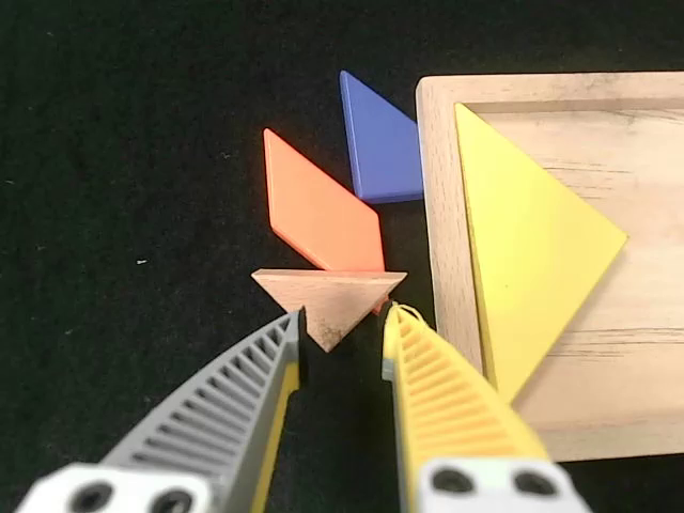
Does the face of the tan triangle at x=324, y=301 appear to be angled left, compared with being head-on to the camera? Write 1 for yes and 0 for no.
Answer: 1
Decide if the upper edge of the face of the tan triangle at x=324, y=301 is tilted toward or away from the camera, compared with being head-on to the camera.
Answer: toward the camera
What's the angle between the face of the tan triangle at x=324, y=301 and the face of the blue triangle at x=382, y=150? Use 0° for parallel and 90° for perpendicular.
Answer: 27°
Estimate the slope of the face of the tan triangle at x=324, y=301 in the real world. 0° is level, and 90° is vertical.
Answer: 27°
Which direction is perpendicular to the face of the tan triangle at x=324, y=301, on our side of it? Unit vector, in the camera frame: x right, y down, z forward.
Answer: [-0.26, 0.16, -0.95]
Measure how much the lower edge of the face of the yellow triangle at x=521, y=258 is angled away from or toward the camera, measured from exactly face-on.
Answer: 13° toward the camera
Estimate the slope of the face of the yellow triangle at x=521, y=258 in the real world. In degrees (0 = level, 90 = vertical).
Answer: 2°
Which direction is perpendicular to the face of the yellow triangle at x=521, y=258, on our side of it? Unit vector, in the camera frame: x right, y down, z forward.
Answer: [-0.02, -0.22, -0.98]
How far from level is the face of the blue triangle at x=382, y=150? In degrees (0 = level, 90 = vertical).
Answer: 1°
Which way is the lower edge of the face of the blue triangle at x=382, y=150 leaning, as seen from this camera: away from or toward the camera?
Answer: toward the camera
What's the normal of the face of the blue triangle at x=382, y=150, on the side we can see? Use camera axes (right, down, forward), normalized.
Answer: [0.03, -0.22, -0.98]
